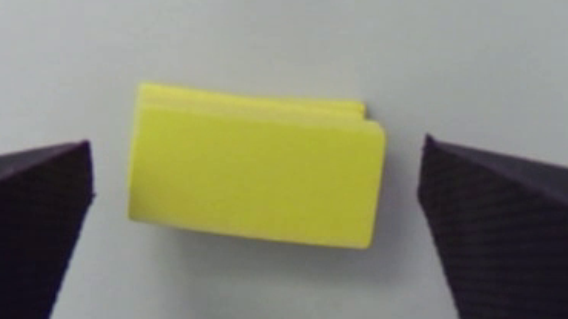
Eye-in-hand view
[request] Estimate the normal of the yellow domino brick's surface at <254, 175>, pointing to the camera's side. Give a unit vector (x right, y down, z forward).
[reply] (0.01, 0.17, -0.98)
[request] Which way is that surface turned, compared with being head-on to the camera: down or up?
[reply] down
